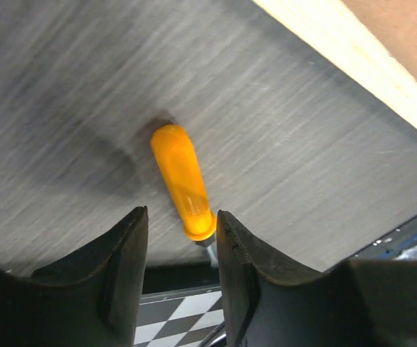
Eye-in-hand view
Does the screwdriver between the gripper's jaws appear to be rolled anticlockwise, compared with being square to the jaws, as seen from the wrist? Yes
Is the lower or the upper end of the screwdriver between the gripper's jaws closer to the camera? The upper end
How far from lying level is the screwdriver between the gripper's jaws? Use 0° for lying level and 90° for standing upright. 6°
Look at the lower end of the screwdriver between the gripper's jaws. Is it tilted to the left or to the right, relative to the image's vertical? To the right
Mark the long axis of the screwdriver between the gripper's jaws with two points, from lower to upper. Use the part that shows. 215,266 and 162,126
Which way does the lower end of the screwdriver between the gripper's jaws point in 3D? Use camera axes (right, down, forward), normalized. [0.19, 0.68, 0.71]
